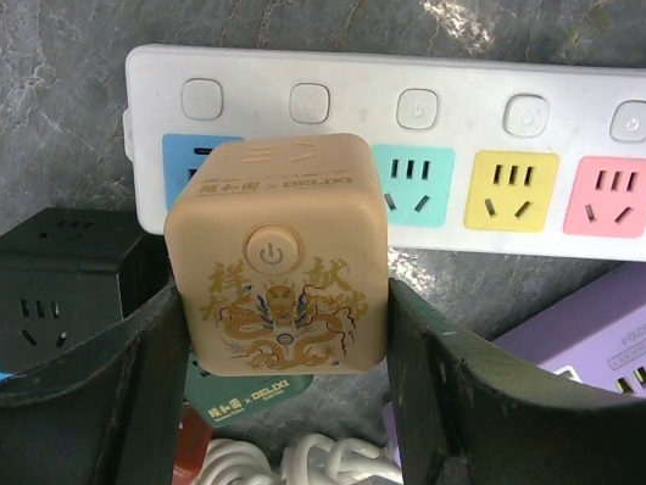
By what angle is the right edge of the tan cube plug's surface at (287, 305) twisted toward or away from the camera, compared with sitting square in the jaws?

toward the camera by 4°

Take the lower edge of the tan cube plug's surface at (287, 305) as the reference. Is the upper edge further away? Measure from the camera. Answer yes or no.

no

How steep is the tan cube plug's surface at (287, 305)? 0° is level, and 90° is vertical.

3°

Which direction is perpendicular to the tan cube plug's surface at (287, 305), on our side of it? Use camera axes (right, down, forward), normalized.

[-0.02, 0.44, -0.90]

